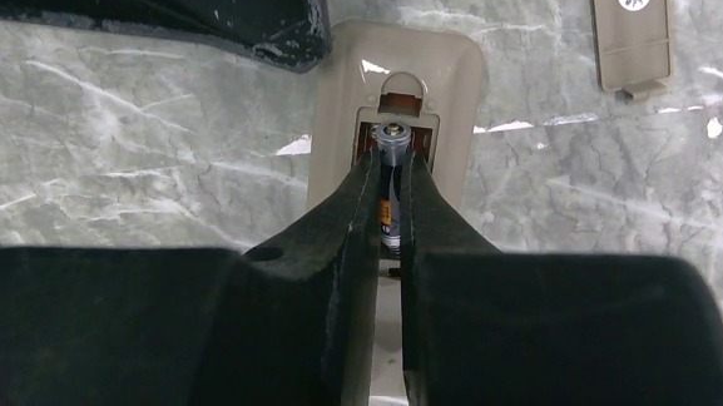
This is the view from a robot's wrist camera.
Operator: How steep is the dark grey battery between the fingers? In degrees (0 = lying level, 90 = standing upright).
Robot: 6°
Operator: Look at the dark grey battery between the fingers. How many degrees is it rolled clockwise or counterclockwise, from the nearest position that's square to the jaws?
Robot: Clockwise by 4°
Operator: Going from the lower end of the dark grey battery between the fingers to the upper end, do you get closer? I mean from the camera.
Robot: Yep
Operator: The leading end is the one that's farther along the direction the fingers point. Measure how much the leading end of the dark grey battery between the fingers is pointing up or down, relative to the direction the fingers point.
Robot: Up by 61°
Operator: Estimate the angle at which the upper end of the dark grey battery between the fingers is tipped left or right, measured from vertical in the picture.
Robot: Right by 3°
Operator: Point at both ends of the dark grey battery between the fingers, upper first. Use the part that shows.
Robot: 394,123 and 388,256
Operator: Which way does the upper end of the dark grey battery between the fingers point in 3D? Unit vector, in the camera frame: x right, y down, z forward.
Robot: (0.01, -0.84, -0.55)
